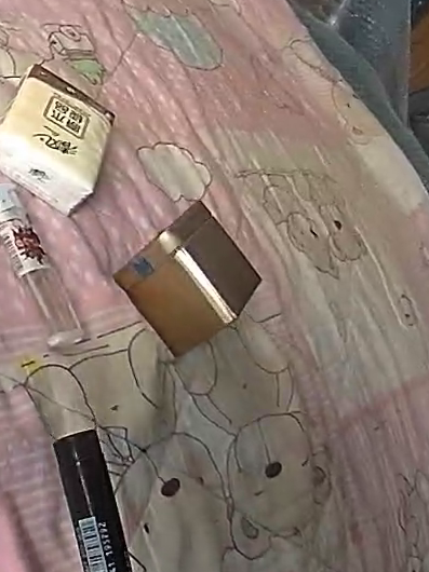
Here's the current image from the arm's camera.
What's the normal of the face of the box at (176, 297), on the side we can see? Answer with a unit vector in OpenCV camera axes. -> [-0.35, 0.43, -0.83]
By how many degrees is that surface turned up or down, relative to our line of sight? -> Down by 29°.
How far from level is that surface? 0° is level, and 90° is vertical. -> 88°.
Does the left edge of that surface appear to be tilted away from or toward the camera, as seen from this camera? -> Away.
